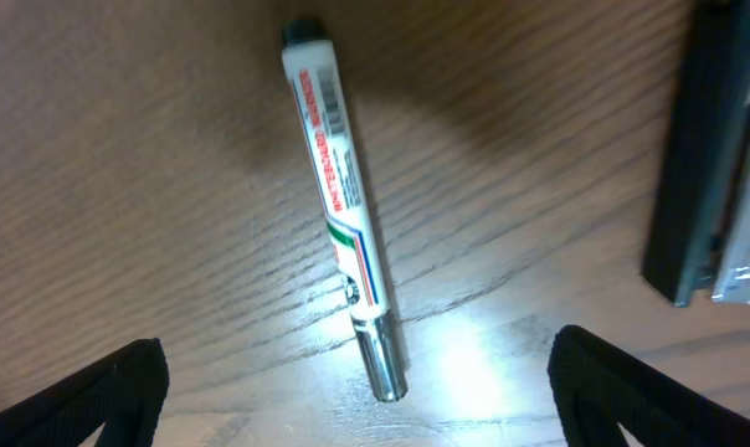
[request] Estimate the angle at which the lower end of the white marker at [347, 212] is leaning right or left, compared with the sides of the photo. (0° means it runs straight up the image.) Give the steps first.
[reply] Ends: lower [392, 401]; upper [300, 19]
Result: 14° right
